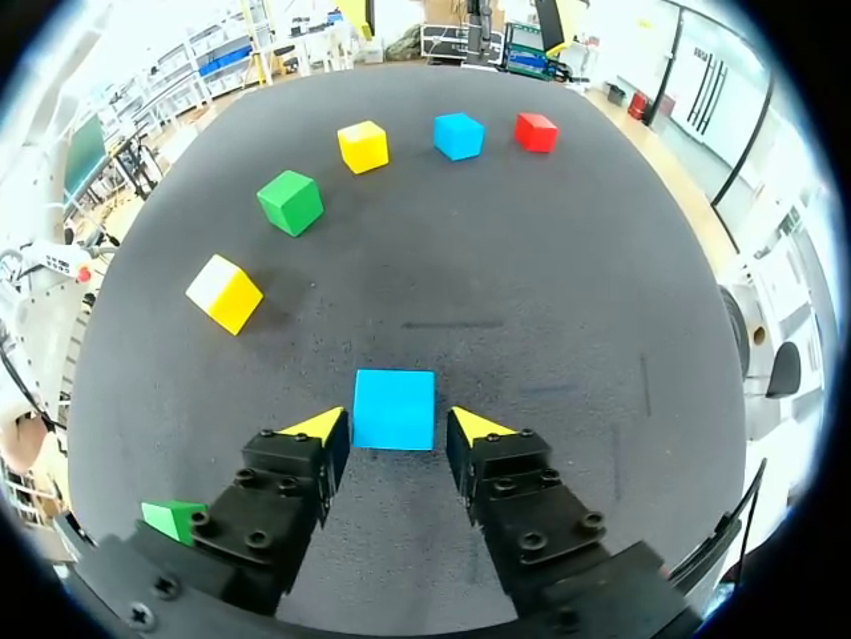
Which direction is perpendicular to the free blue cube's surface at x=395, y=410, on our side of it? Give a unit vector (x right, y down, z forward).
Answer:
[0.05, -0.41, -0.91]
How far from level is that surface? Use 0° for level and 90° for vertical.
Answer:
0 degrees
